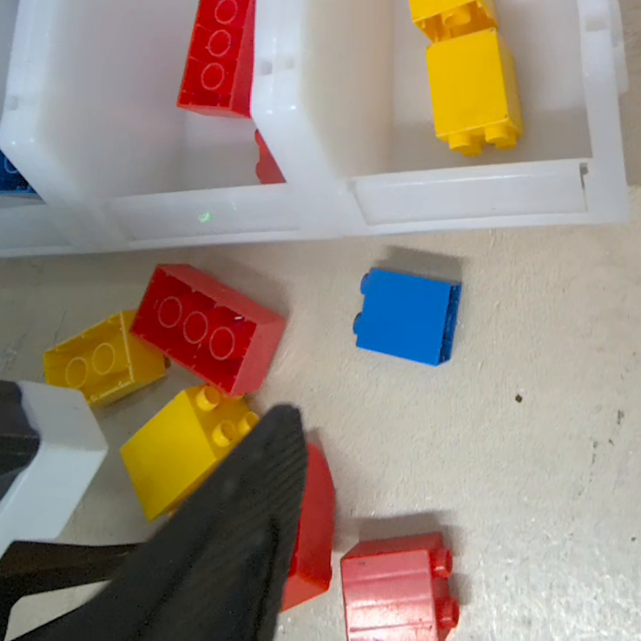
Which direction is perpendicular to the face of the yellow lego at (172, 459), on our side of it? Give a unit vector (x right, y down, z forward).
(-0.51, 0.06, -0.86)
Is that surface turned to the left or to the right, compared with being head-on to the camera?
To the left.
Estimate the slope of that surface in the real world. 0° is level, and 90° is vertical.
1°.
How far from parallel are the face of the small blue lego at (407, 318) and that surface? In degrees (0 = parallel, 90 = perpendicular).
1°.
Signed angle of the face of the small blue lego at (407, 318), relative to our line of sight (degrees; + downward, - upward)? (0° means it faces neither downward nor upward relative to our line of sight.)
3
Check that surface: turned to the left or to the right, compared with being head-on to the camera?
To the left.
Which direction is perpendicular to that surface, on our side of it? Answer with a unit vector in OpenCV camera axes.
(-0.52, 0.04, -0.86)
